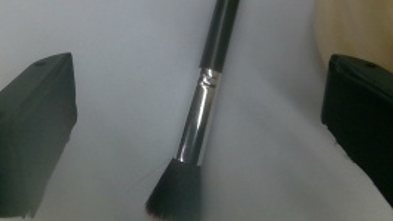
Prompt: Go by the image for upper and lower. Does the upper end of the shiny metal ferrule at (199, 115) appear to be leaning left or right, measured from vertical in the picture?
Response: Right.

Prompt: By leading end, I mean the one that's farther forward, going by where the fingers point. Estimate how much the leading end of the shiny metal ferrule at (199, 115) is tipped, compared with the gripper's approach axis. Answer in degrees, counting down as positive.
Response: -57

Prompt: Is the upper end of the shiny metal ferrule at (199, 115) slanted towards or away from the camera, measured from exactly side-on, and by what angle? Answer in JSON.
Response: {"direction": "away", "degrees": 5}

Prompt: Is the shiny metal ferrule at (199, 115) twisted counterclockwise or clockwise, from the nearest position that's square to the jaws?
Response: Clockwise.

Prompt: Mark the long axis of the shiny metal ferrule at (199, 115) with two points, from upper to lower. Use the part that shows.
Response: (211, 69) and (187, 163)

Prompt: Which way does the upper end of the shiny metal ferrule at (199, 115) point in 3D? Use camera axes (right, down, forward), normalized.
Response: x=0.26, y=-0.96, z=0.09

